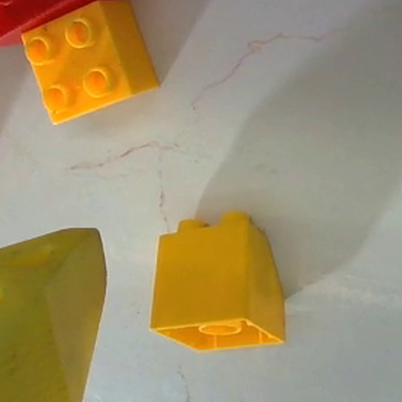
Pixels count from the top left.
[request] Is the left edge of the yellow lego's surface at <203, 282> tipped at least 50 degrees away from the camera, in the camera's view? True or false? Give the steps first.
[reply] Normal (right, down, forward): [-0.42, -0.41, -0.81]
Result: false
